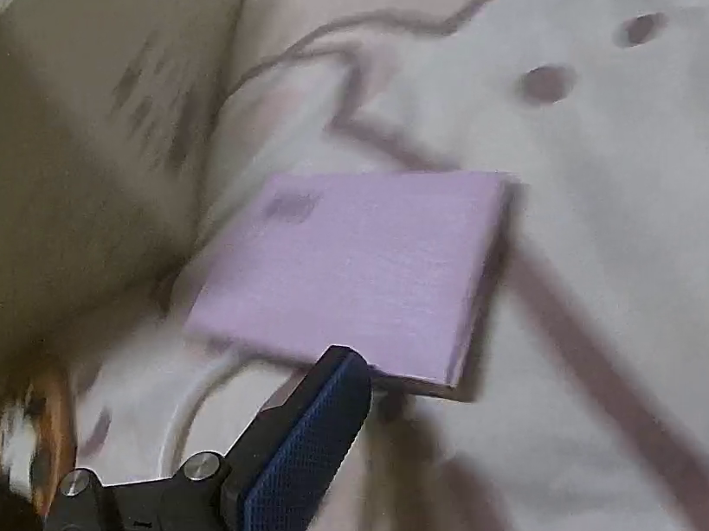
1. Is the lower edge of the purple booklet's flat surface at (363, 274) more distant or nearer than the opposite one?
nearer
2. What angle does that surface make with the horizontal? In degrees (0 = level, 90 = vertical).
0°
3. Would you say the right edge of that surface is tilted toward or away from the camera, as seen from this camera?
toward
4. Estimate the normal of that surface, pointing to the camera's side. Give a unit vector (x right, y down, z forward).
(-0.49, -0.51, -0.70)
